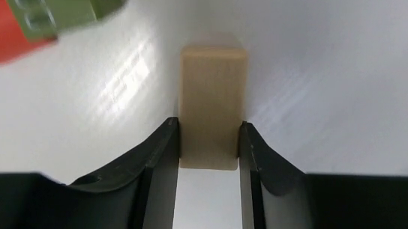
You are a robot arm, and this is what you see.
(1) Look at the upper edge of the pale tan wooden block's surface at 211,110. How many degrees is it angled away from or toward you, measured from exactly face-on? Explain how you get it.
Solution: Normal (right, down, forward): (-0.01, 0.40, -0.92)
Result: Toward by 23 degrees.
